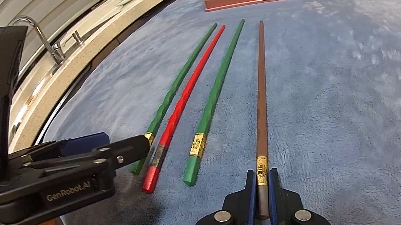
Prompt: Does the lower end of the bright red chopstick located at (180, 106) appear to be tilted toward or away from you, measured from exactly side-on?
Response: Toward me.

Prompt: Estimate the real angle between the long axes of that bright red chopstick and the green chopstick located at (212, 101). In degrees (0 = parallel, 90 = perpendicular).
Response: 2°.

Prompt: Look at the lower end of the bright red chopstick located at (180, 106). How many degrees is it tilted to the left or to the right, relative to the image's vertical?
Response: To the left by 25°.

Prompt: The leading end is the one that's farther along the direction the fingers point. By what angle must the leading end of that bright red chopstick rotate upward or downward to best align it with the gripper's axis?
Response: Turn it downward by 40°.

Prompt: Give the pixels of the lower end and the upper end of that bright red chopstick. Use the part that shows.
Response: (147, 192) and (224, 25)

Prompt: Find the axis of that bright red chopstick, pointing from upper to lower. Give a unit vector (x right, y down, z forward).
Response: x=-0.30, y=0.77, z=-0.57

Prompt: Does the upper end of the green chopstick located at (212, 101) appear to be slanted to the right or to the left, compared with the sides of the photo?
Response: To the right.

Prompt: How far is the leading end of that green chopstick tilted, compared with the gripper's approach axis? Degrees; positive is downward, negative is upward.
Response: -38

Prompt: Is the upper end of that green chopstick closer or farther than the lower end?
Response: Farther.

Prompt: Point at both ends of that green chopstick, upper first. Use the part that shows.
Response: (243, 19) and (188, 185)

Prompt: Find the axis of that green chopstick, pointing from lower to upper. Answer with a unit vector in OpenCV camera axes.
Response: x=0.27, y=-0.76, z=0.60

